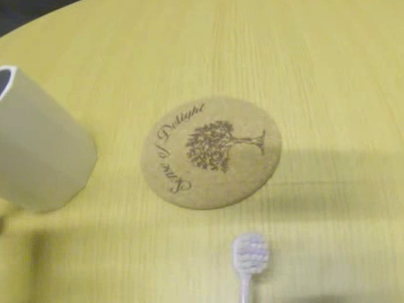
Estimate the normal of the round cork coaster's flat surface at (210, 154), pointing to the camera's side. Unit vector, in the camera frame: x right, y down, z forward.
[-0.19, -0.56, -0.81]
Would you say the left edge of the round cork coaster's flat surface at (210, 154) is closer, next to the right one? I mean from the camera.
Nope
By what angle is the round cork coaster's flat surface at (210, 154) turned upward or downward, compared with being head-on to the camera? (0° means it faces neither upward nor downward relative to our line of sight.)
Upward by 34 deg
